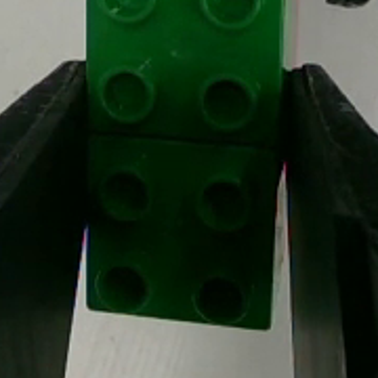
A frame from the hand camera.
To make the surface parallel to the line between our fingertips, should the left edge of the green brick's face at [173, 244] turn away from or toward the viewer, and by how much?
turn it toward the viewer by 6 degrees
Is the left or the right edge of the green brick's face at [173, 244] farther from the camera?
the left edge
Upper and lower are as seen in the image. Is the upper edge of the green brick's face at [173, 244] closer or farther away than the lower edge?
closer
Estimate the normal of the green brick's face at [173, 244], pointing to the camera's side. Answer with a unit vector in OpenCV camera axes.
x=-0.14, y=0.20, z=-0.97
